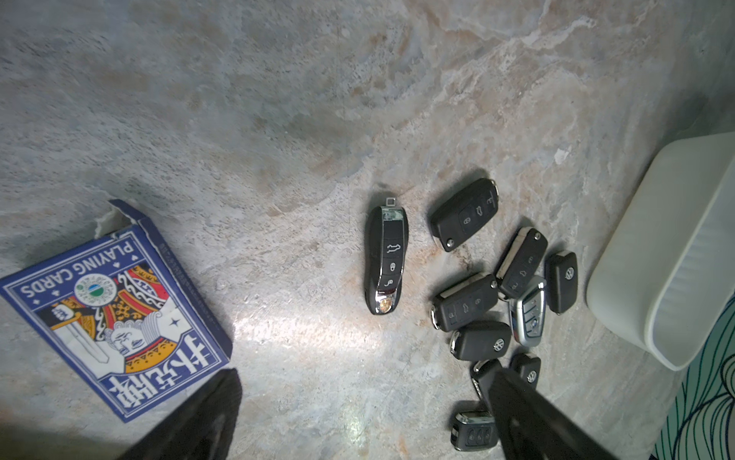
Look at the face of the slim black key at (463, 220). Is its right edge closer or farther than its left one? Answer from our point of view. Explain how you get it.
Normal (right, down, forward): x=0.35, y=0.19, z=-0.92
Result: Farther.
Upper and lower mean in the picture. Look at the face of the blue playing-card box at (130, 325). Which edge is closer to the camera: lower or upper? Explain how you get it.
Normal (right, down, forward): x=0.39, y=0.19, z=-0.90
Result: The upper edge.
